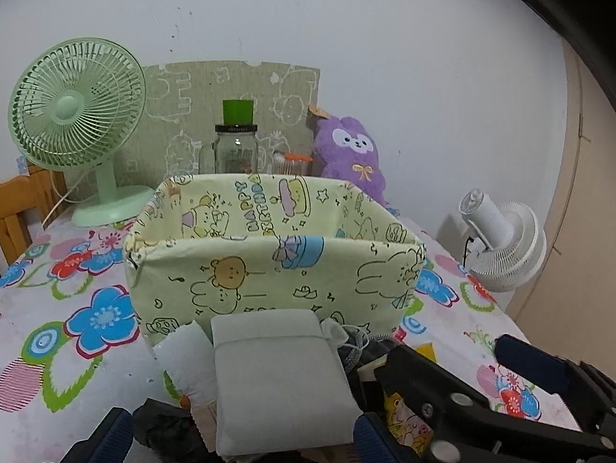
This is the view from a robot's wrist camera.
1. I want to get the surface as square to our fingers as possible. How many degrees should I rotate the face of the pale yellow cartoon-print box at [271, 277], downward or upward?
Turn it up by 31 deg
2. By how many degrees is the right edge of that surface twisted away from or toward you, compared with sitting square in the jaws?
Away by 5 deg
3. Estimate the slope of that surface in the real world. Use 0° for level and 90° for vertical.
88 deg
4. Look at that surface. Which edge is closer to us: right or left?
Left
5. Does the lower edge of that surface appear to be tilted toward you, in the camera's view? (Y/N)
N
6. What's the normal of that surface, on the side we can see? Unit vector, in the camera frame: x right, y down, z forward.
[0.27, 0.46, -0.85]
